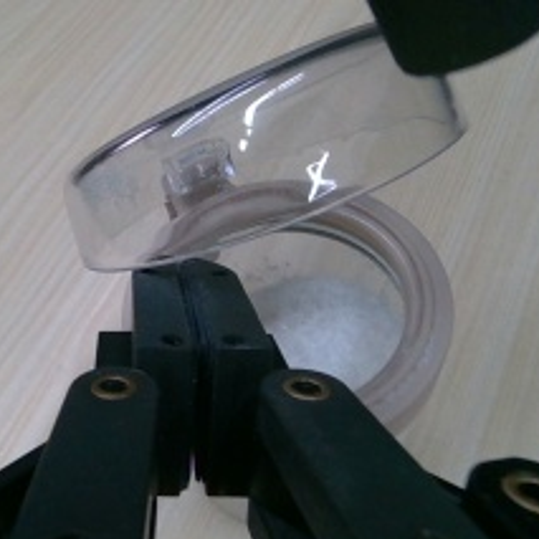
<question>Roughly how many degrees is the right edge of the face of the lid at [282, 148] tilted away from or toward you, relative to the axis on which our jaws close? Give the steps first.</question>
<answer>Normal (right, down, forward): (-0.06, 0.09, -0.99)
Line between the fingertips: (0.97, 0.01, 0.23)
Result: 16 degrees toward</answer>
